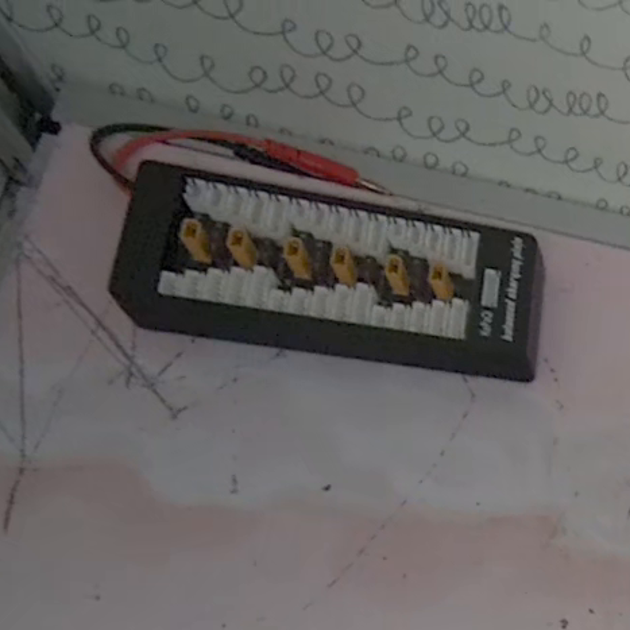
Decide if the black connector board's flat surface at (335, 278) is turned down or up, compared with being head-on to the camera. Up
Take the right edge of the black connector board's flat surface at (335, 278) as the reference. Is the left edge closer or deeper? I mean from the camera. Deeper
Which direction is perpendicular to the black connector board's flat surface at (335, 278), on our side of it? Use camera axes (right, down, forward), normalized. [-0.26, -0.64, -0.72]
